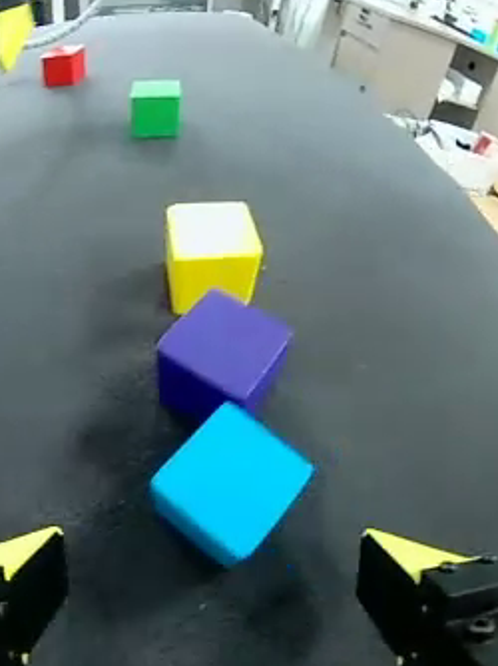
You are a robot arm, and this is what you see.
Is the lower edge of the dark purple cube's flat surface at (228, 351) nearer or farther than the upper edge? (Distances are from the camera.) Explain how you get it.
Normal (right, down, forward): x=0.15, y=-0.59, z=-0.80
Result: Nearer.
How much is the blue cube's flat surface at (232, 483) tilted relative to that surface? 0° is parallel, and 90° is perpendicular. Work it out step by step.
Normal (right, down, forward): x=0.15, y=-0.57, z=-0.80
Other normal: x=0.15, y=-0.59, z=-0.80
Result: 1 deg.
